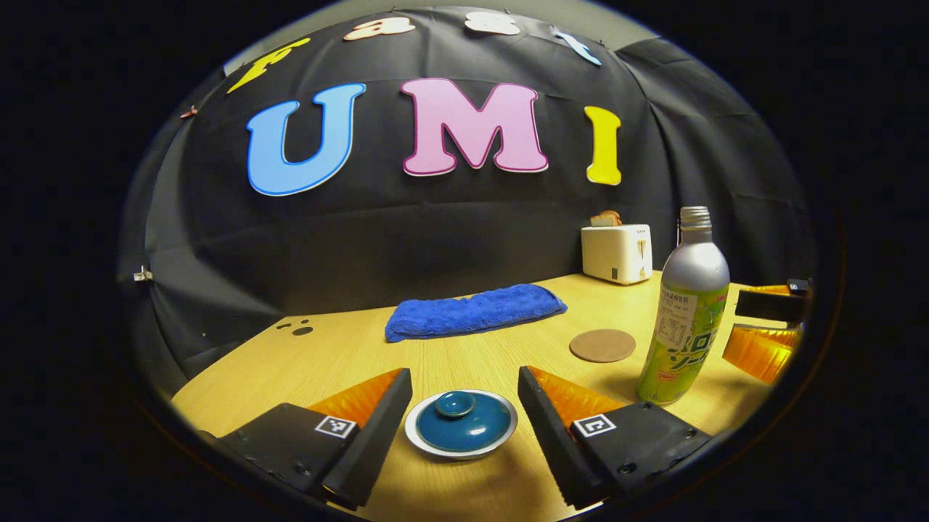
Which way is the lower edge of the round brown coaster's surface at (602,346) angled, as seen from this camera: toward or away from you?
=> toward me
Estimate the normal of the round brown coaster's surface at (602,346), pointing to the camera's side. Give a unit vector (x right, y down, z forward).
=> x=-0.13, y=-0.99, z=-0.09
